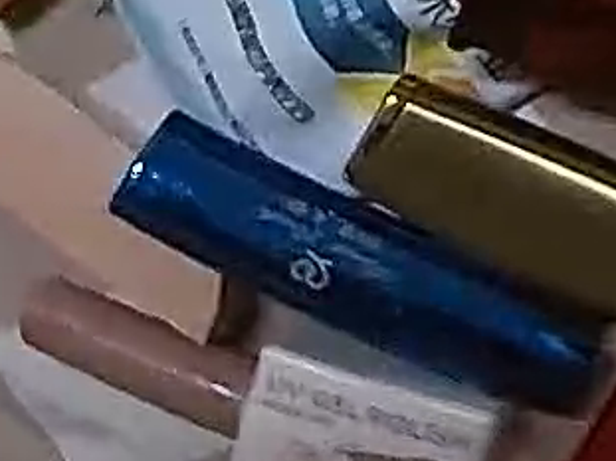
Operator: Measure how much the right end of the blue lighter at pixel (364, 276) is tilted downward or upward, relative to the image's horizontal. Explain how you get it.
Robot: Ends: right (598, 382); left (141, 147)
Result: Downward by 27°
